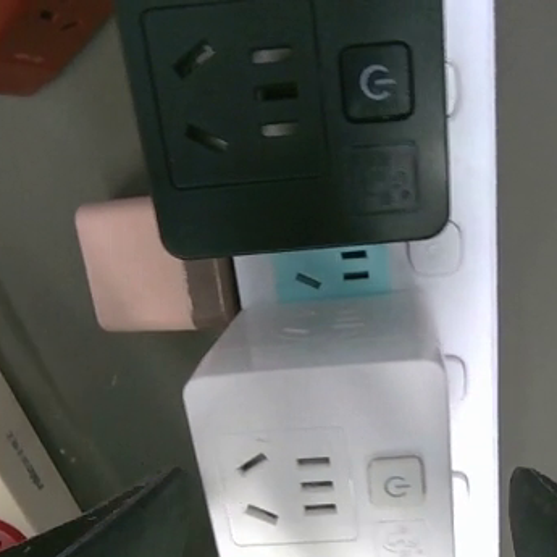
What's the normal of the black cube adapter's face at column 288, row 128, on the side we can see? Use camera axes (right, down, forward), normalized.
(-0.09, 0.25, -0.96)
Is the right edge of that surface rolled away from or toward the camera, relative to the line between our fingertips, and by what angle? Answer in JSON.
{"direction": "away", "degrees": 1}
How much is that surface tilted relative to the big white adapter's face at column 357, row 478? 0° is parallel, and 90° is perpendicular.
2 deg.
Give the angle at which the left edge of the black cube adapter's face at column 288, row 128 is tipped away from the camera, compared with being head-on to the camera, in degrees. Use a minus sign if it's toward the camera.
5
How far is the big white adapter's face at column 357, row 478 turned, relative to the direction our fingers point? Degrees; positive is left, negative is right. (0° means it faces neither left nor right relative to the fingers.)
0
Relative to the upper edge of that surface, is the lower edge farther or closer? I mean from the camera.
Farther.
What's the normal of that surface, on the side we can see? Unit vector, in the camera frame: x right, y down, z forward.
(-0.11, 0.21, -0.97)
